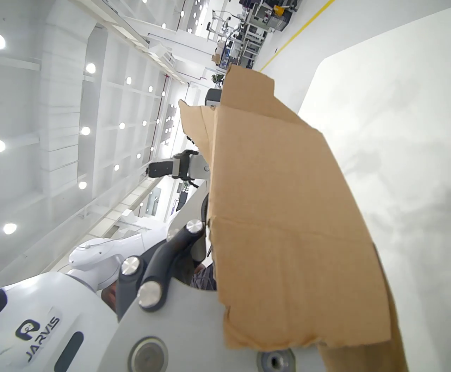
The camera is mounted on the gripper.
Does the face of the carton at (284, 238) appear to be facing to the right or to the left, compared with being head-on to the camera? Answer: Right
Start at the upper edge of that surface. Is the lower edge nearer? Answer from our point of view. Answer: Yep
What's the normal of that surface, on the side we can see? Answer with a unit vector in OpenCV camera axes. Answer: [0.15, -0.46, -0.88]
